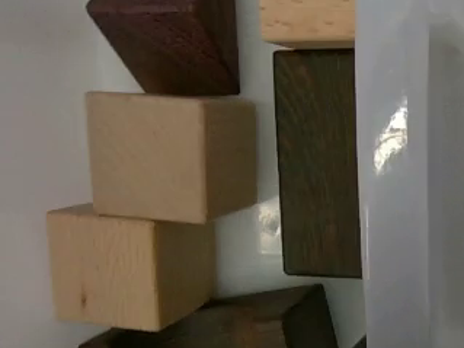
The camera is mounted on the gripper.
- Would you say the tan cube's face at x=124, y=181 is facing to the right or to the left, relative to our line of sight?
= Left.
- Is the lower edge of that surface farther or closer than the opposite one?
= Farther.
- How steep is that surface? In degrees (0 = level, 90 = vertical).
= 6°.
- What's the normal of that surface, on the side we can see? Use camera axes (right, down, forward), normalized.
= x=-0.55, y=0.12, z=-0.83
